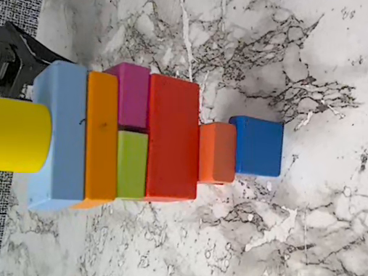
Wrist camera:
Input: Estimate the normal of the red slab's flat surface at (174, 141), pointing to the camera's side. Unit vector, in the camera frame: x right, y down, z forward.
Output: (0.53, -0.13, -0.84)
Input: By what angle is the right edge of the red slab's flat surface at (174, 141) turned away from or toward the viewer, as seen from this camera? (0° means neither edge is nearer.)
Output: 31 degrees away
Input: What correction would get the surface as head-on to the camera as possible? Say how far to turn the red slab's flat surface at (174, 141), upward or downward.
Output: Turn it 8 degrees down
